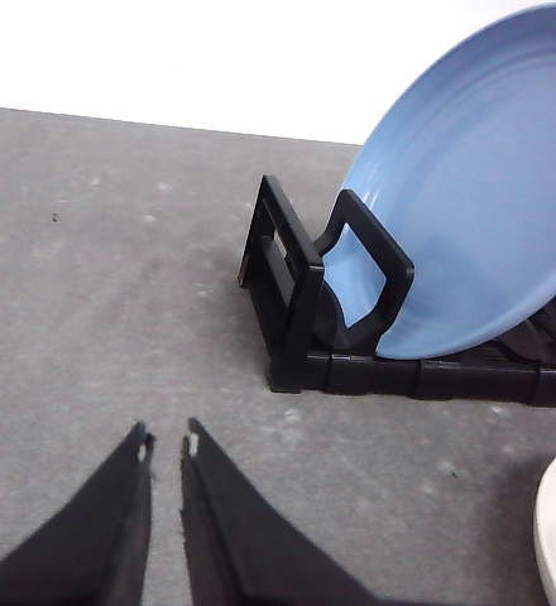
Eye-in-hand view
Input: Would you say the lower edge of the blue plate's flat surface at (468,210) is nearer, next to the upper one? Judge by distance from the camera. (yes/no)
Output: Yes
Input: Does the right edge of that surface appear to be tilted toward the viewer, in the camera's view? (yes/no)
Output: Yes
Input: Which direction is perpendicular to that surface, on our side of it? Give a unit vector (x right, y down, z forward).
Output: x=-0.84, y=-0.35, z=-0.42
